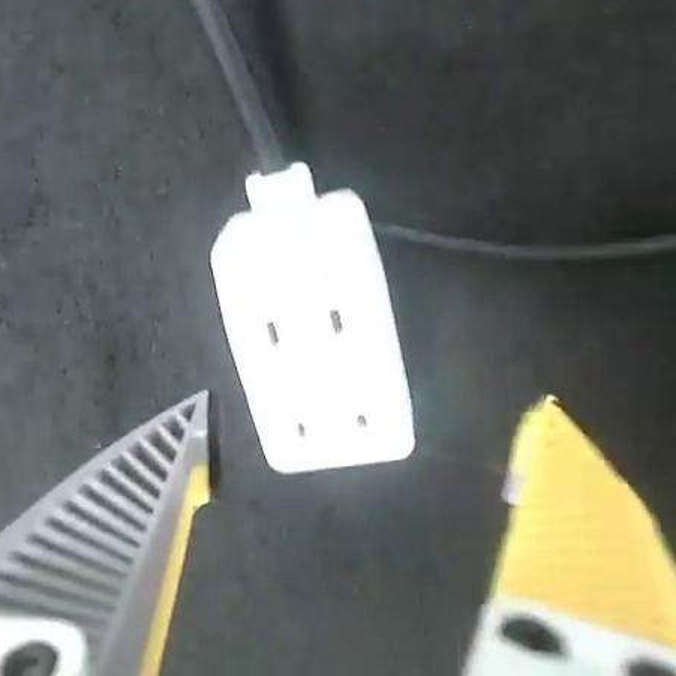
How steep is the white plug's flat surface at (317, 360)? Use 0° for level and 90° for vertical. 12°
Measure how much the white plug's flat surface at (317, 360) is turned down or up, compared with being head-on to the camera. down by 16°
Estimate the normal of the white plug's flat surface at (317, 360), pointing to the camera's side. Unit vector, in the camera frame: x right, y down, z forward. [-0.02, 0.25, -0.97]
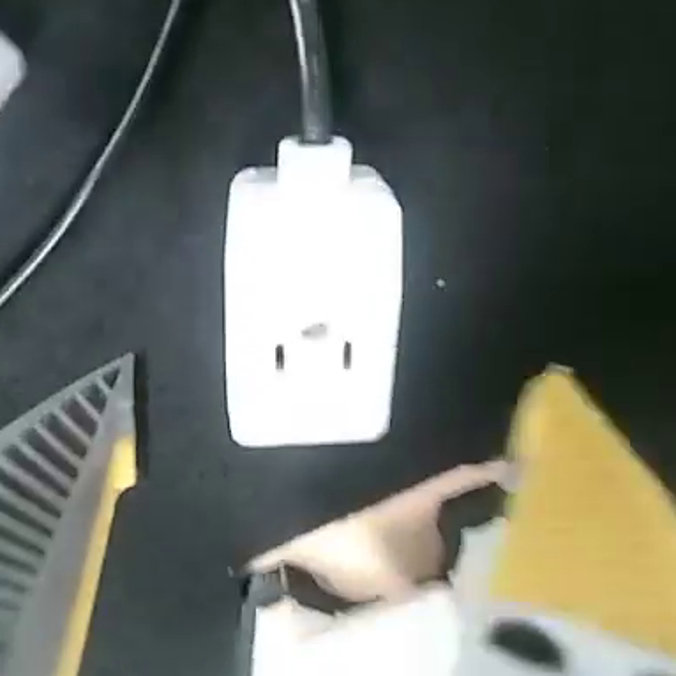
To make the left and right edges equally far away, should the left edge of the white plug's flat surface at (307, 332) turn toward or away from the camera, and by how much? turn it away from the camera by 8°
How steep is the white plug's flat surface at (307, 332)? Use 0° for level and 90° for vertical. 3°
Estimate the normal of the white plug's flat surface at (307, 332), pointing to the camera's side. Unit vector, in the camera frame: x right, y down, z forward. [0.16, 0.53, -0.83]
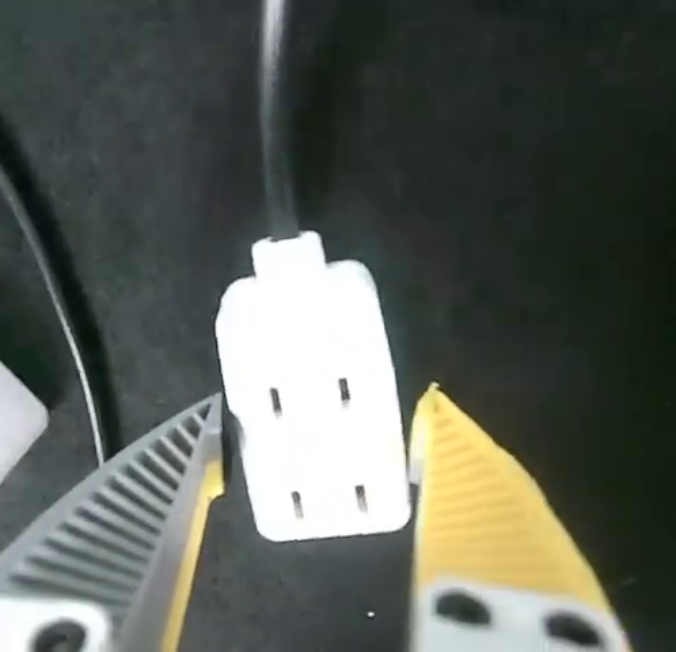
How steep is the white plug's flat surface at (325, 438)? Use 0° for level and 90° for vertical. 4°
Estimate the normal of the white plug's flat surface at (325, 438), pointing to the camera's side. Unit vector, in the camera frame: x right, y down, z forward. [0.06, 0.32, -0.94]
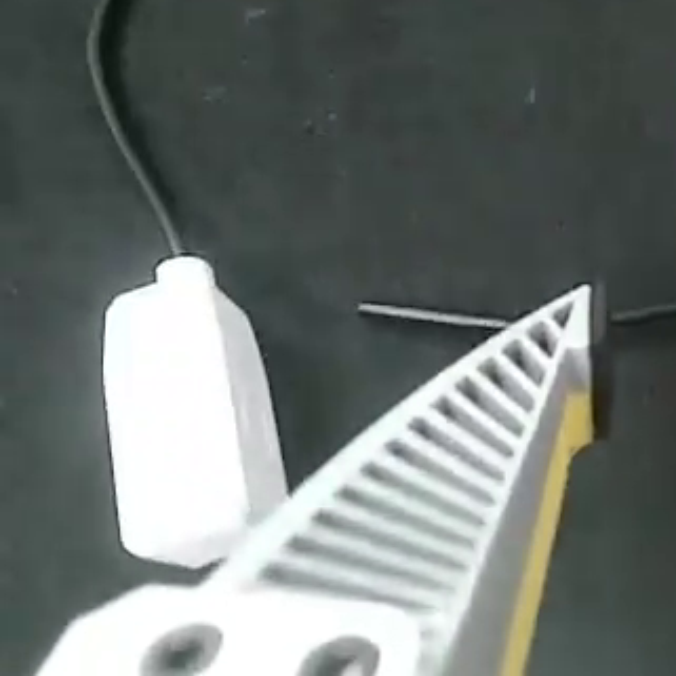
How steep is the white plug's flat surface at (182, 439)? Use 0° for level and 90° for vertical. 3°
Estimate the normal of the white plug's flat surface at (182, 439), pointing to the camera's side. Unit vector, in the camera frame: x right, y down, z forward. [-0.18, -0.33, -0.93]
